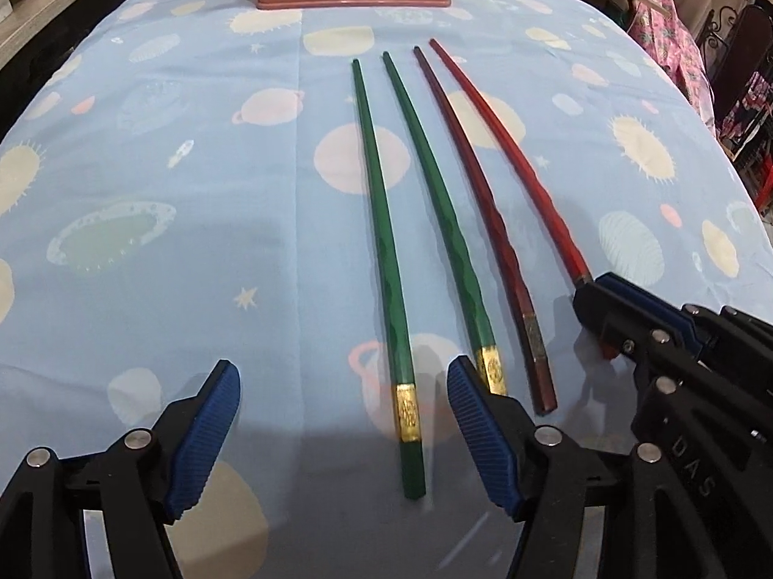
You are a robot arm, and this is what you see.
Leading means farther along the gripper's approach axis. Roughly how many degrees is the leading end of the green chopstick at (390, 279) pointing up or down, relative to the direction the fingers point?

up by 45 degrees

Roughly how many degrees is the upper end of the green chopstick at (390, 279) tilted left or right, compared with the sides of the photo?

left by 8 degrees

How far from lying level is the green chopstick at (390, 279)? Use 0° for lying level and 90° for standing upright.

0 degrees

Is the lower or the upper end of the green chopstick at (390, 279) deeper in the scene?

upper

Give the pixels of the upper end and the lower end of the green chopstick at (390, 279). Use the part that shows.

(354, 59) and (414, 499)

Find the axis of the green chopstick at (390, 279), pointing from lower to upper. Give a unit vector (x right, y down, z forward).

x=-0.12, y=-0.90, z=0.41

